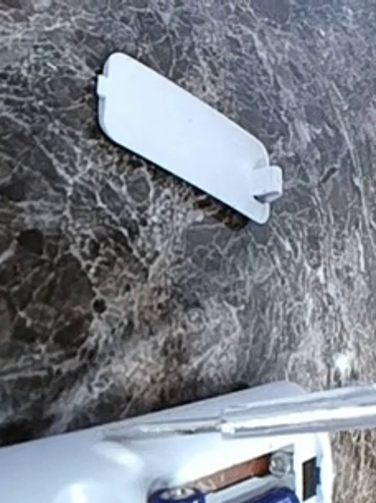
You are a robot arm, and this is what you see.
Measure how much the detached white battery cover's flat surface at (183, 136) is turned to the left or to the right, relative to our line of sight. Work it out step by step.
Normal (right, down, forward): x=0.70, y=-0.19, z=-0.69
Result: To the right by 47 degrees
